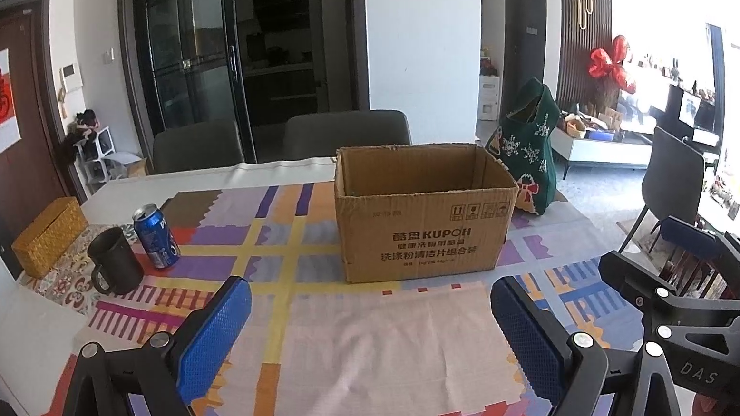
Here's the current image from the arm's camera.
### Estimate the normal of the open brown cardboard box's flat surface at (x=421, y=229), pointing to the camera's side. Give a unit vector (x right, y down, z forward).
[0.05, 0.58, -0.81]

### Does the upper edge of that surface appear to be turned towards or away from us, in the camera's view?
towards

